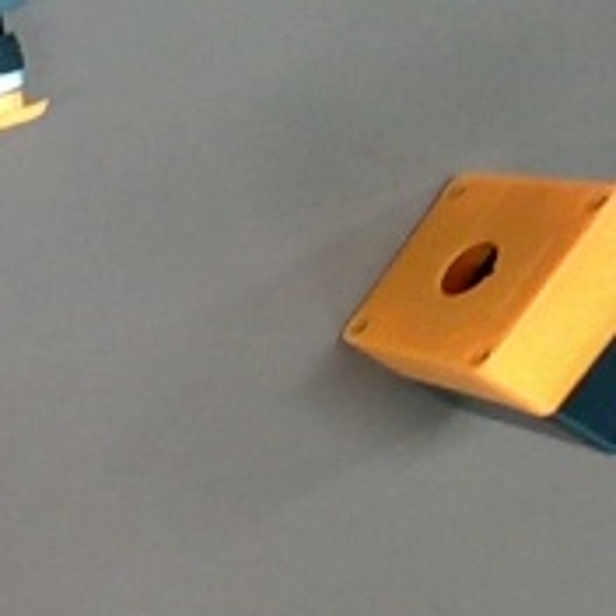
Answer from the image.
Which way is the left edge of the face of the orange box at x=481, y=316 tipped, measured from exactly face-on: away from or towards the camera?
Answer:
Away.
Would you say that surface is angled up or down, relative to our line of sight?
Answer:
Up.
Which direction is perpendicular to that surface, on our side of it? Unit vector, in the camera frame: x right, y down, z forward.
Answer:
(-0.68, -0.48, -0.55)
